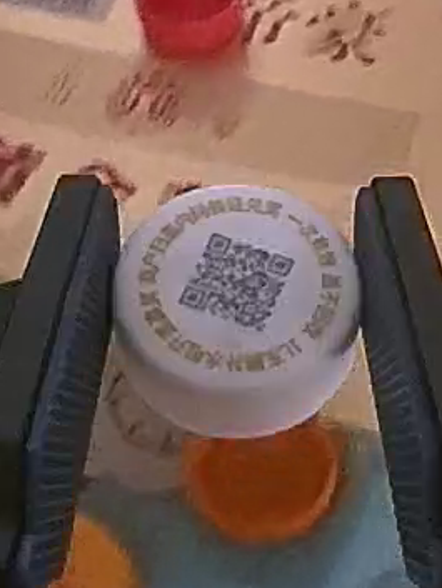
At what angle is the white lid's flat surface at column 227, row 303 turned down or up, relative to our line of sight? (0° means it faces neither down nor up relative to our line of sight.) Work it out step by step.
Normal (right, down, forward): [-0.02, -0.46, -0.89]
Result: up by 27°

